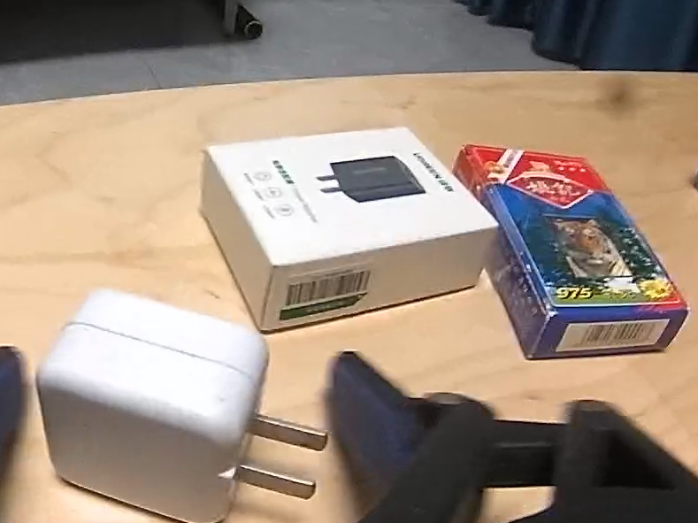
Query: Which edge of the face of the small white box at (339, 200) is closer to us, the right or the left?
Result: left
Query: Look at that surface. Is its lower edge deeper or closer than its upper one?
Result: closer
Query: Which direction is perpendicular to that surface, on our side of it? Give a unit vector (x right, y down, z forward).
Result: (0.19, -0.72, -0.67)
